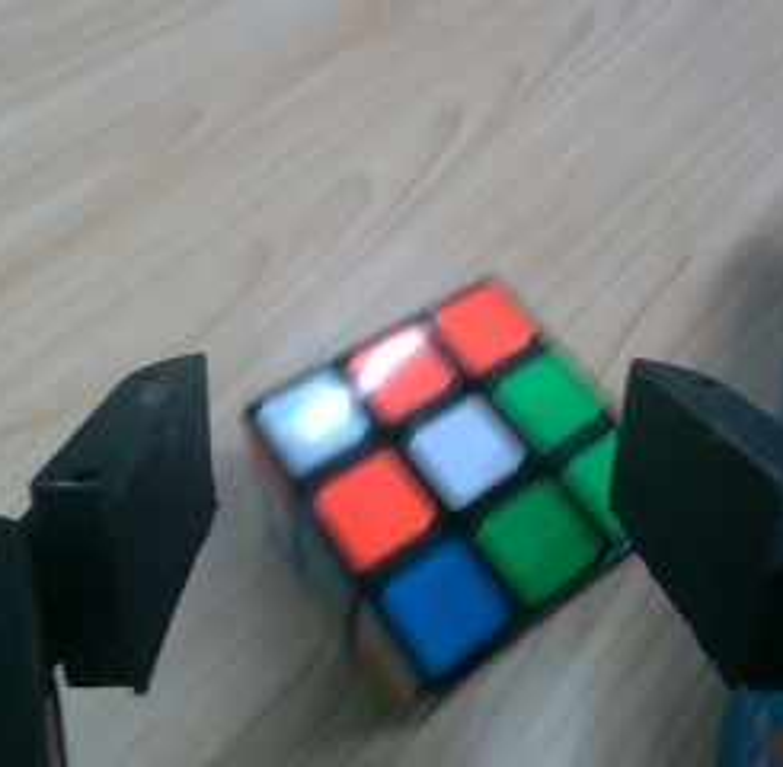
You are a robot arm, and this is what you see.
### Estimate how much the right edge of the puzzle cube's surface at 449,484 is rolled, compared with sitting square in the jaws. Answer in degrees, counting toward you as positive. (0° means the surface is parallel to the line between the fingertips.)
-3

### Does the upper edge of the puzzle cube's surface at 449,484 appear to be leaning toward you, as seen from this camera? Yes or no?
no

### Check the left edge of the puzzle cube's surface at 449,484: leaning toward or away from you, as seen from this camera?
toward me

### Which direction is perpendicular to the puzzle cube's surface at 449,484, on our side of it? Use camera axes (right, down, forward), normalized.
(0.09, -0.53, -0.84)

